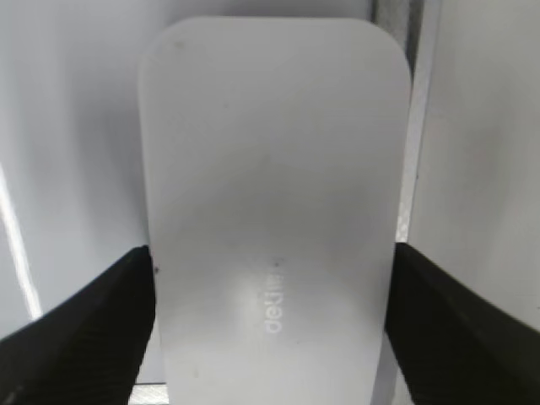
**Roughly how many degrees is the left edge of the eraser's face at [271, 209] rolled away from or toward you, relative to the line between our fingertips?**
4° toward

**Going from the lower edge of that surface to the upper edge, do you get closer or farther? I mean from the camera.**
Closer

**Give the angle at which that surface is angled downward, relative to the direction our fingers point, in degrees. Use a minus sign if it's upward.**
-7

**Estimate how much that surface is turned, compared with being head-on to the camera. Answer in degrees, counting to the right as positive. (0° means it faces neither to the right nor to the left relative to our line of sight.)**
6

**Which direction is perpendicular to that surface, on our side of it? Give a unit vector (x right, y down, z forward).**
[0.10, 0.33, -0.94]

